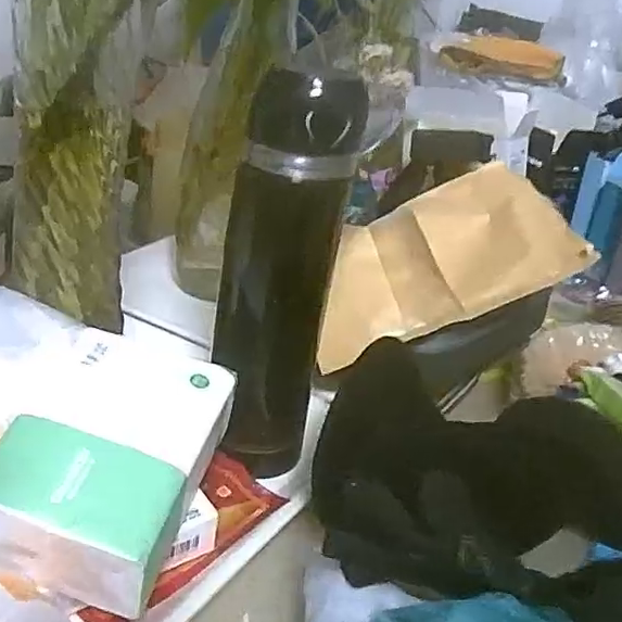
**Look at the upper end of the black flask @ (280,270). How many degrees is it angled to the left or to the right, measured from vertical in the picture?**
8° to the right

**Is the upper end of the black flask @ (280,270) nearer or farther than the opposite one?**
nearer

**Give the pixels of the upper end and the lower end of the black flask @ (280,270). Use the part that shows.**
(314,66) and (258,478)

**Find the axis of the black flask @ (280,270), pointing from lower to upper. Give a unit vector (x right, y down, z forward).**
x=0.13, y=-0.90, z=-0.42

